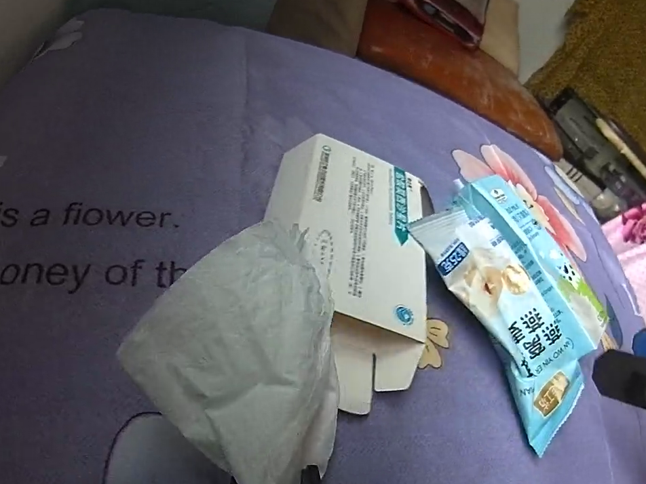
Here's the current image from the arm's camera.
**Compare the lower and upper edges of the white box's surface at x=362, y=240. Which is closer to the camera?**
the lower edge

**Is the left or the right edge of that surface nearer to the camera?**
the left edge

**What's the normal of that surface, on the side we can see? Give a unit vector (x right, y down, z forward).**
[0.38, -0.59, -0.72]

